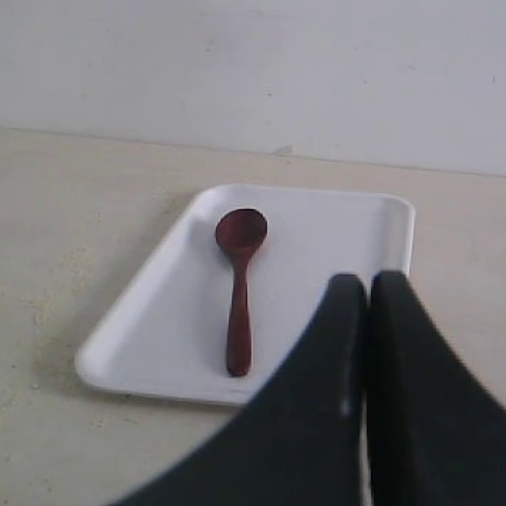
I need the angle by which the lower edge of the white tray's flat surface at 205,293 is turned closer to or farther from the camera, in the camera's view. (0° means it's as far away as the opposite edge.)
closer by 55°
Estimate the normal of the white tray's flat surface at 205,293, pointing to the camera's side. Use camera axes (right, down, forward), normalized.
[-0.05, -0.84, -0.54]
